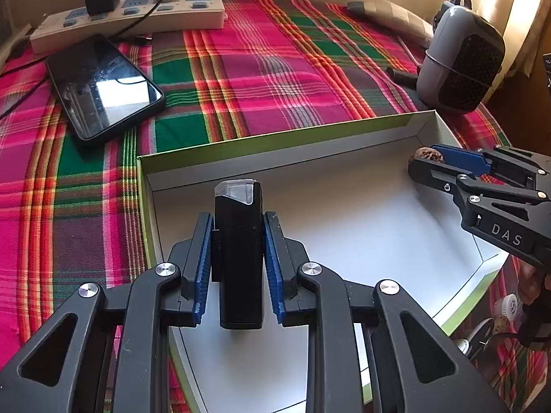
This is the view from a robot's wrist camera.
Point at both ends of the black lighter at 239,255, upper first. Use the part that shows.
236,179 and 242,329

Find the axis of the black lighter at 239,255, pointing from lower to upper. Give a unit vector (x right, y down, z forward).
(-0.08, -0.98, 0.19)

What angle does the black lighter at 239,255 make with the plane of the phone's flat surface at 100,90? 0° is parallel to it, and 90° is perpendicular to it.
13°

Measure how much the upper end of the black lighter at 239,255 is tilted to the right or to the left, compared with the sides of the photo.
2° left

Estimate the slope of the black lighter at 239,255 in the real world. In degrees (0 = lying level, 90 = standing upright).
14°

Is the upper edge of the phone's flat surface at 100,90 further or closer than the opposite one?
further

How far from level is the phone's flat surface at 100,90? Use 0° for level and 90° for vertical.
1°

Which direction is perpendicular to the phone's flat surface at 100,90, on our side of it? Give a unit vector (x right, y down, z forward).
(0.24, -0.41, -0.88)

